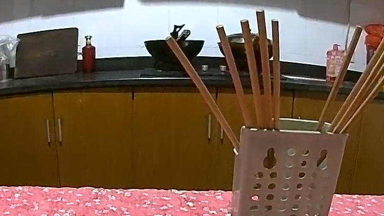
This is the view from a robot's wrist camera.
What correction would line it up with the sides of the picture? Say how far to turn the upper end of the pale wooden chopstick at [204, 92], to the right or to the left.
turn it 32 degrees to the right
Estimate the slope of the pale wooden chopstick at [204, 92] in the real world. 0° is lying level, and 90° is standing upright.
51 degrees
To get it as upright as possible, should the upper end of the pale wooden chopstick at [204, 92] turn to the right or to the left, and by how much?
turn it 32 degrees to the right
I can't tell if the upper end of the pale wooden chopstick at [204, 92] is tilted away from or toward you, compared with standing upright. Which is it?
toward me
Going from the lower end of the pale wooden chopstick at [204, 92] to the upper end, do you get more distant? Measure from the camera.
no
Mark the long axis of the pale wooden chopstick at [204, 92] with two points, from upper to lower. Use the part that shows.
[168, 36] and [239, 148]
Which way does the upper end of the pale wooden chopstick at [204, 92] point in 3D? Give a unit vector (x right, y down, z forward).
x=-0.49, y=-0.73, z=-0.49
